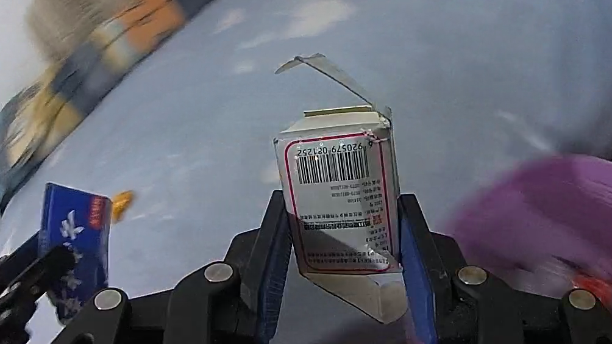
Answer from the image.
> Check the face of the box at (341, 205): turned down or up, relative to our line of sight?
down
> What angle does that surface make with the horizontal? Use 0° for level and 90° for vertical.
53°
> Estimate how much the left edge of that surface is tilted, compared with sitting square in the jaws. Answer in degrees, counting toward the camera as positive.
-7
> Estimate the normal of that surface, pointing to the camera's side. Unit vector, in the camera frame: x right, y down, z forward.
x=-0.21, y=0.26, z=-0.94
